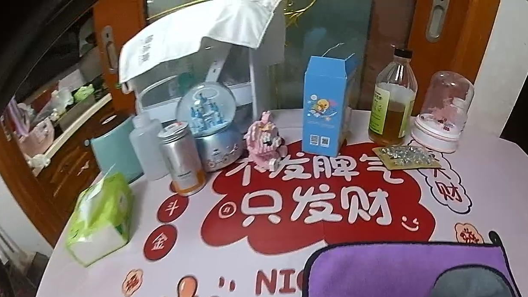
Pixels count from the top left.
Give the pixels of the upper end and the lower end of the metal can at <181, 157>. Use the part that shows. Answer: <171, 122> and <193, 192>
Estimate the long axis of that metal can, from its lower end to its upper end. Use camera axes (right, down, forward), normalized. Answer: [-0.14, -0.90, -0.41]
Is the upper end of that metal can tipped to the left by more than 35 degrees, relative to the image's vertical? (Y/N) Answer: N
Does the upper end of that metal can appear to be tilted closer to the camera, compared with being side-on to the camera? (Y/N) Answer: Y
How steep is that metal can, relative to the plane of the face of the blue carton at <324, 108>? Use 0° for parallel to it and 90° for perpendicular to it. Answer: 4 degrees.
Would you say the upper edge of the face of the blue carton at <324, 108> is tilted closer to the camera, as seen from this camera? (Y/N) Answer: Y
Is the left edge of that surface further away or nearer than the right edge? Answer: Further away.
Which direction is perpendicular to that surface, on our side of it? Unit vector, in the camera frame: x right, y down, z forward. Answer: [-0.41, 0.50, -0.76]
